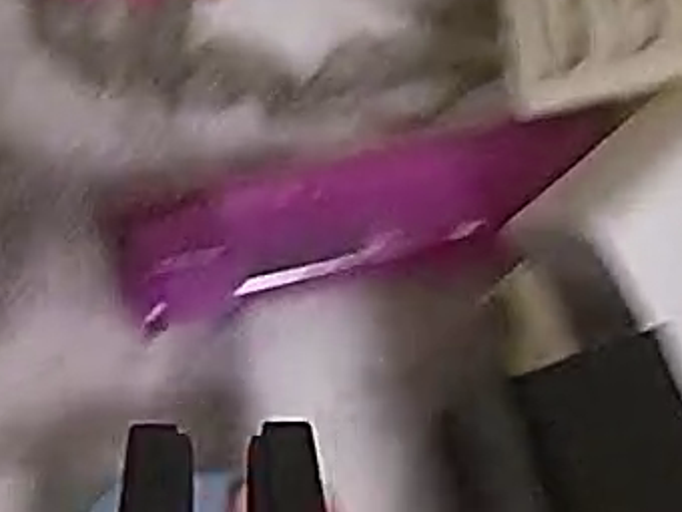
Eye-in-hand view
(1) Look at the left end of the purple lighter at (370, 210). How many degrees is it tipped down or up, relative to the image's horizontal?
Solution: down by 17°
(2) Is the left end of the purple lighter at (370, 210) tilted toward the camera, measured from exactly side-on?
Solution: yes
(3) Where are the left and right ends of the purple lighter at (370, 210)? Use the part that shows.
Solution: (121, 285) and (618, 131)
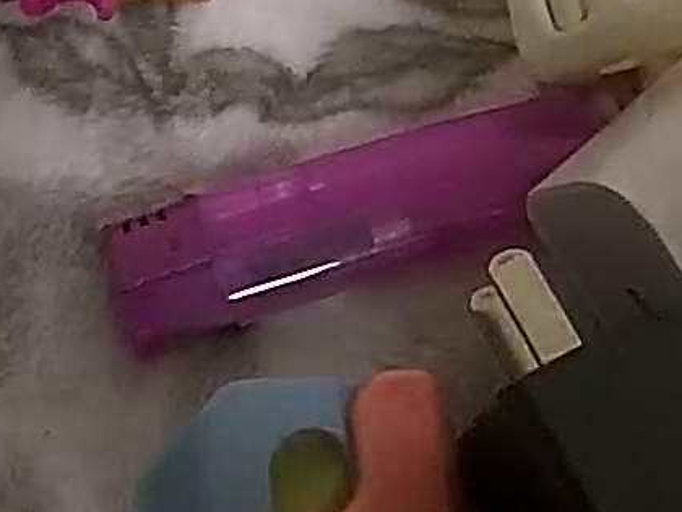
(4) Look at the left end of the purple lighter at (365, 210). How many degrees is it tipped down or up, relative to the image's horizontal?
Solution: down by 20°
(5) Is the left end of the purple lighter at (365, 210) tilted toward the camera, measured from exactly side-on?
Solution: yes
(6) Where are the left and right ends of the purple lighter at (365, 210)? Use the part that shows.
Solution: (112, 307) and (620, 122)
